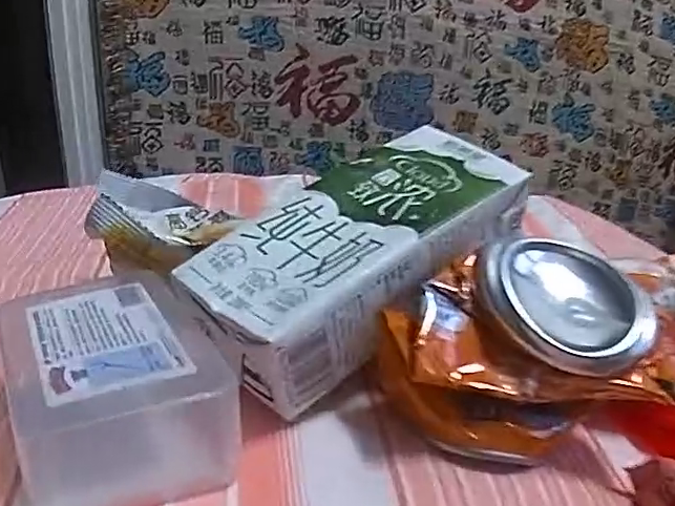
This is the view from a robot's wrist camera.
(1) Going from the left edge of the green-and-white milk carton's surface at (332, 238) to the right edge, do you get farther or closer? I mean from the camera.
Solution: Closer.
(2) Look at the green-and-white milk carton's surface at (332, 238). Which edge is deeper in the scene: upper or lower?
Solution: Upper.
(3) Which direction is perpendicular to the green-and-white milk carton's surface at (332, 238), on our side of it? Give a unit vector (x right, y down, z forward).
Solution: [-0.08, -0.75, -0.66]
